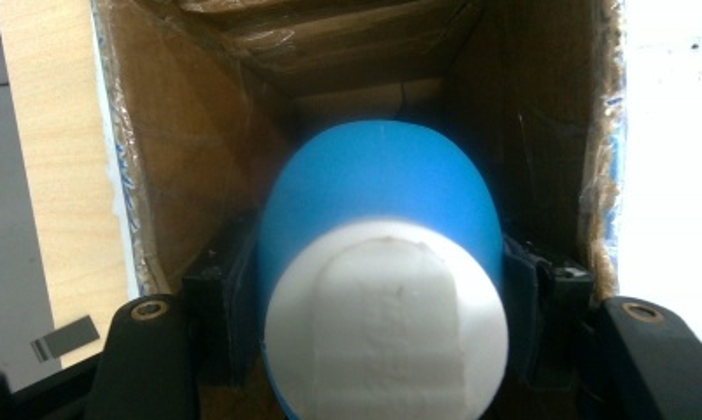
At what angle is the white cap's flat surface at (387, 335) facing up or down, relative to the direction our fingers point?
Up by 26 degrees
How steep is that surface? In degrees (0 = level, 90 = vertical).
14 degrees
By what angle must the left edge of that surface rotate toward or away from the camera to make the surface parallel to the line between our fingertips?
Turn it toward the camera by 6 degrees
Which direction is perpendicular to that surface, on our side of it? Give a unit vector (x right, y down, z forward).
x=-0.05, y=-0.15, z=-0.99
